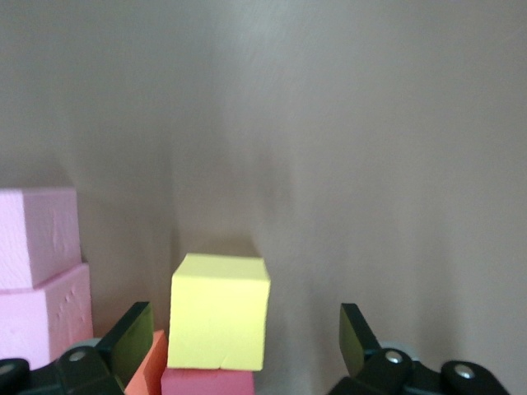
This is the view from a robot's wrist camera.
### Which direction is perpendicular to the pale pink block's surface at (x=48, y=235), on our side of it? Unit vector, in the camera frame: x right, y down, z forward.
x=0.99, y=-0.06, z=0.09

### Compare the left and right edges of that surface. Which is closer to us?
the left edge

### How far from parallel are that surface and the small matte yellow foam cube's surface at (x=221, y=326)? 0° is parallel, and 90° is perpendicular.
90°

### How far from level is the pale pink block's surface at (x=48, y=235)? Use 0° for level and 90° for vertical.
89°

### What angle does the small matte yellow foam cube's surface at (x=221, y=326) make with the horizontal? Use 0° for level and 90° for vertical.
2°

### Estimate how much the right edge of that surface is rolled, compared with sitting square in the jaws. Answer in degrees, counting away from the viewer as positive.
6

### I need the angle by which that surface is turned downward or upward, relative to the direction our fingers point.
1° upward

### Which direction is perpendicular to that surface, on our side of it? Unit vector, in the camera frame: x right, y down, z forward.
x=0.10, y=0.06, z=-0.99

